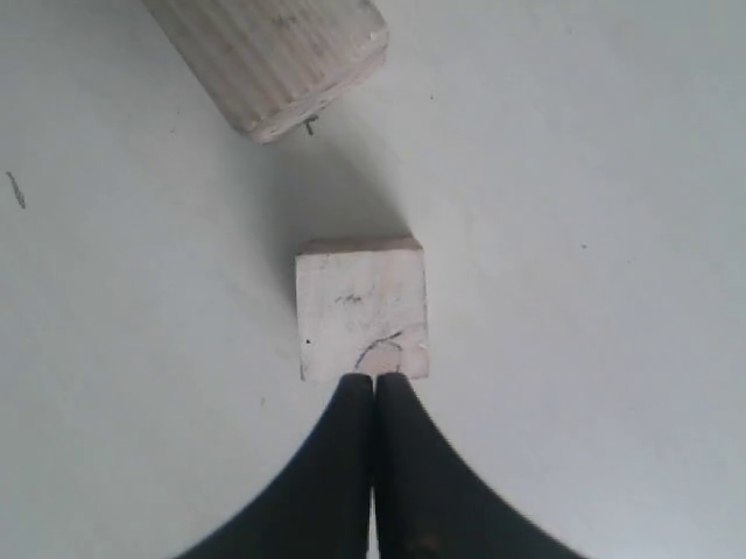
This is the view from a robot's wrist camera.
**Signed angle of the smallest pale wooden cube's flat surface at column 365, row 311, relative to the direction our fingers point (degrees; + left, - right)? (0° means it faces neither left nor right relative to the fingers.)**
2

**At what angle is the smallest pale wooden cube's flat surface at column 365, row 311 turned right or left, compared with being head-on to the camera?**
Left by 1 deg.

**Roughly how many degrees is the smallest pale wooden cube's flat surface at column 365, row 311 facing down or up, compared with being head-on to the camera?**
Down by 14 deg.

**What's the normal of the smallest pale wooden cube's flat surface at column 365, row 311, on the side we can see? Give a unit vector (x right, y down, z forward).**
[-0.01, 0.18, -0.98]

